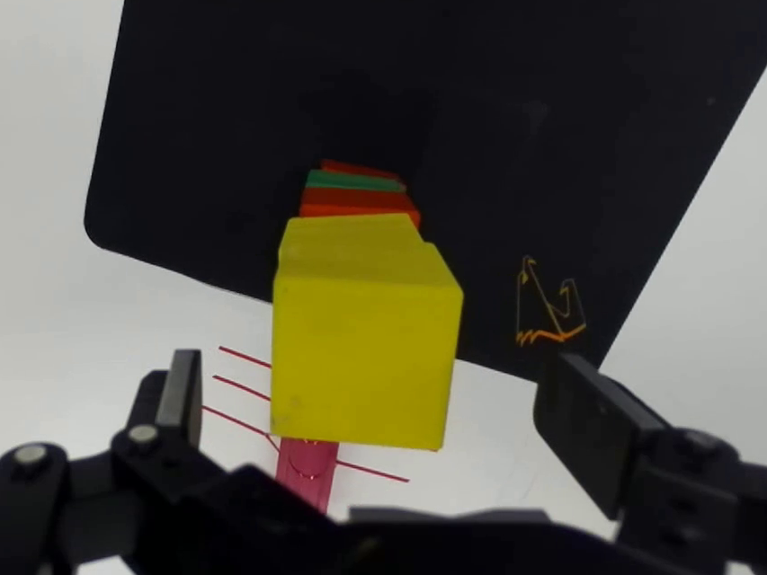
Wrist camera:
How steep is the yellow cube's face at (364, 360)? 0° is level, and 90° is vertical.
2 degrees
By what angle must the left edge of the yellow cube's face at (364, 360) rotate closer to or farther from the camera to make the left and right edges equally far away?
Turn it 1 degree farther from the camera
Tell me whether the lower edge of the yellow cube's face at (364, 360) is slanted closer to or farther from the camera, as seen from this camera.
Farther from the camera
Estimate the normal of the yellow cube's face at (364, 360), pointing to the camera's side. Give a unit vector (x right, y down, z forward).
[0.04, 0.31, -0.95]
